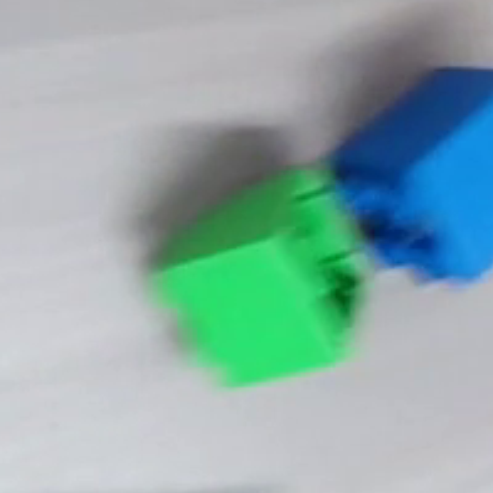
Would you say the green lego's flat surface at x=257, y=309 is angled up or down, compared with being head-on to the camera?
down
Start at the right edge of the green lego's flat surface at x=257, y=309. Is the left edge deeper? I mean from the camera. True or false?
true
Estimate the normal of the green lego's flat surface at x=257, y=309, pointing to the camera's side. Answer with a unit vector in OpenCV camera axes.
[-0.25, 0.51, -0.82]
